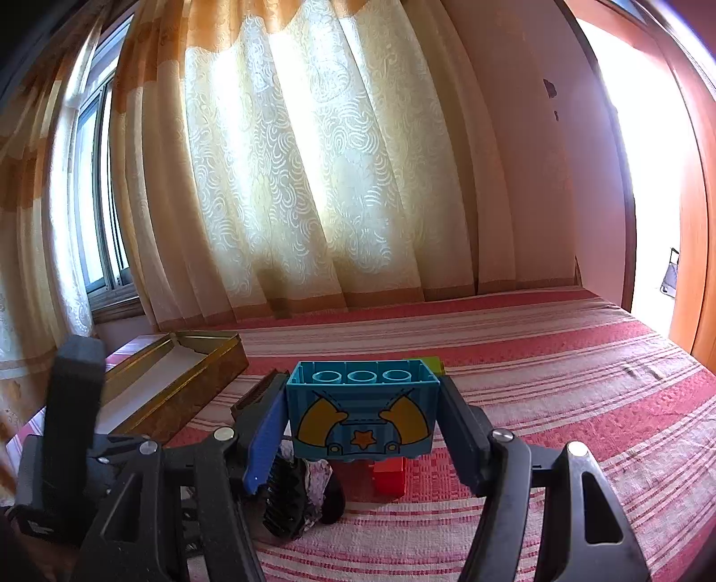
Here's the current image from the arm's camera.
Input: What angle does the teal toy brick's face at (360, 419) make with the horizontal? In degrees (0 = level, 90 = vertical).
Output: 73°.
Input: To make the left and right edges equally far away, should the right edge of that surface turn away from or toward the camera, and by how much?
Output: Turn it toward the camera by 1°.
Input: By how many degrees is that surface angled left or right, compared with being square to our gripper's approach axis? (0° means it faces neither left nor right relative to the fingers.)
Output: Right by 1°.
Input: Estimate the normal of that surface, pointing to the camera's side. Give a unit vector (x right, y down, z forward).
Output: (0.01, -0.03, -1.00)
